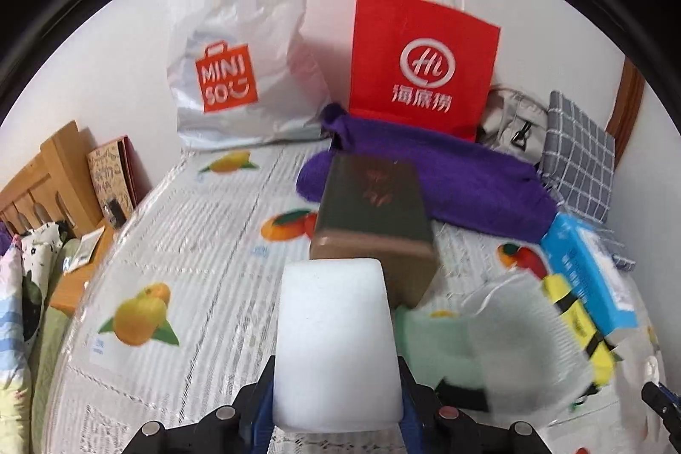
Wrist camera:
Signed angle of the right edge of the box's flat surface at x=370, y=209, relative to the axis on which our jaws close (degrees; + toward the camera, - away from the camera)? -1
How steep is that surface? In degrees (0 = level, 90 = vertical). 1°.
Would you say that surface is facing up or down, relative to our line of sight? Up.
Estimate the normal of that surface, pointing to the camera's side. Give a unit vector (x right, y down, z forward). (0.05, -0.75, -0.66)
